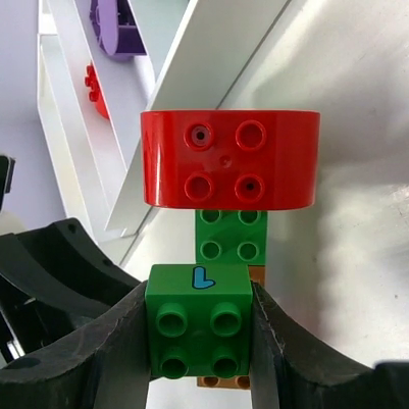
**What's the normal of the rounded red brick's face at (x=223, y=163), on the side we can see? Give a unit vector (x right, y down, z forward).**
x=-0.12, y=0.22, z=-0.97

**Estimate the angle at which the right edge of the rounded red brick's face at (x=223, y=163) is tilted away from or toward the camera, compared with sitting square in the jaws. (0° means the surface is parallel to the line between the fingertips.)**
Toward by 5°

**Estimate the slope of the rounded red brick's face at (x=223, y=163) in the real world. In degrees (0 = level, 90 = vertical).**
54°

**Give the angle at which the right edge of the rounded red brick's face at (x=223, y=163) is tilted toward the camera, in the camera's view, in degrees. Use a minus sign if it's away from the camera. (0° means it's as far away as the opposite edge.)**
4

